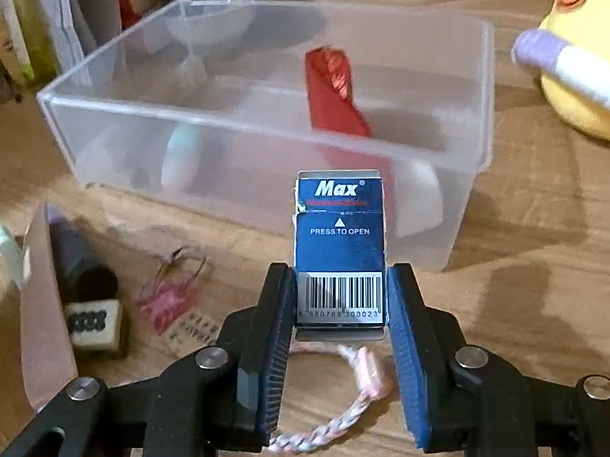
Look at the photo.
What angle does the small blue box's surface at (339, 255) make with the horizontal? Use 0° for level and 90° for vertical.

22 degrees

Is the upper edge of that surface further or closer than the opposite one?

Further

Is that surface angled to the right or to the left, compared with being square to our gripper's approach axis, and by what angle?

0 degrees

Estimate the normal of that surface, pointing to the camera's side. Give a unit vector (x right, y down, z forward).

x=-0.06, y=-0.34, z=-0.94

